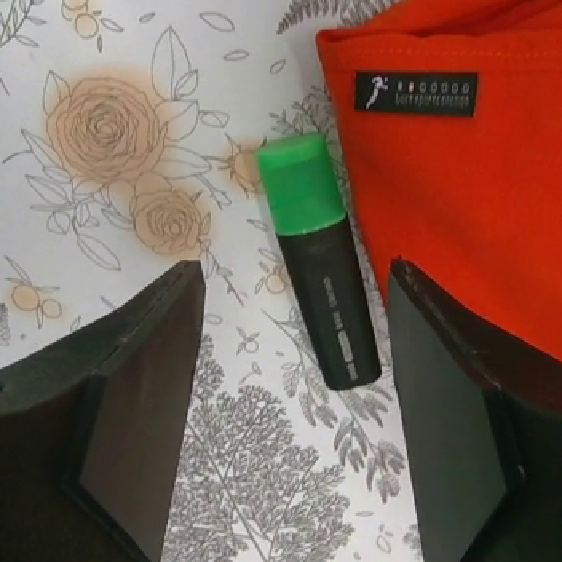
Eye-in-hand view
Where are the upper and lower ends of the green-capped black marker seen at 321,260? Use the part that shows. 287,138 and 357,386
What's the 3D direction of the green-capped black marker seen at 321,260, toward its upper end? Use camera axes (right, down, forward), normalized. x=-0.27, y=-0.85, z=-0.46
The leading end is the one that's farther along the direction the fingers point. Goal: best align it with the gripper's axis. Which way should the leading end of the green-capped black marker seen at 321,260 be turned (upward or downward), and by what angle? Turn it downward by 61 deg
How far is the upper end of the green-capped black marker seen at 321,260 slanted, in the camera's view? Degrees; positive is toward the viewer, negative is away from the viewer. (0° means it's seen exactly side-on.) 28
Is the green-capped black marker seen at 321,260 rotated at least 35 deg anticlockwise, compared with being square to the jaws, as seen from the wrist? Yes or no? No
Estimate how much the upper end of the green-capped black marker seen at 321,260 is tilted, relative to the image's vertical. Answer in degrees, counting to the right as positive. -16
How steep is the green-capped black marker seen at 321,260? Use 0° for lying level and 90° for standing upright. 3 deg
